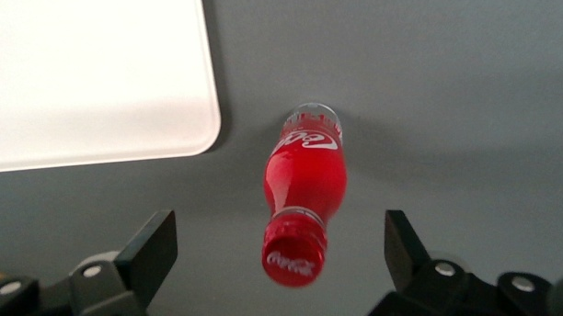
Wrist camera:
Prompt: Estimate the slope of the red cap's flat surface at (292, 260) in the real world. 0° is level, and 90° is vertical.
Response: 14°

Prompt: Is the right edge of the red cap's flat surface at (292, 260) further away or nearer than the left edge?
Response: nearer

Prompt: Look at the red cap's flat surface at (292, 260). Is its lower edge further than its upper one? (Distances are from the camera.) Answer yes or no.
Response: yes

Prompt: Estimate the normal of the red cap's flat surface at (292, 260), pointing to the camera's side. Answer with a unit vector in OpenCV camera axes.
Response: [-0.19, 0.14, -0.97]

